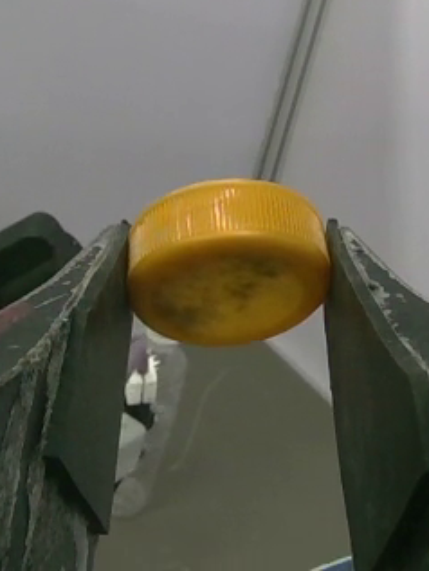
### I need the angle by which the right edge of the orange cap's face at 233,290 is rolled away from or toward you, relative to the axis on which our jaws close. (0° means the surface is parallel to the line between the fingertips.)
away from me by 5°

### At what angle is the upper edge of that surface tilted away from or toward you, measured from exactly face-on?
toward me by 55°

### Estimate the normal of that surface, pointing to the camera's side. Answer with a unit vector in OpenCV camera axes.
[0.06, 0.81, -0.58]

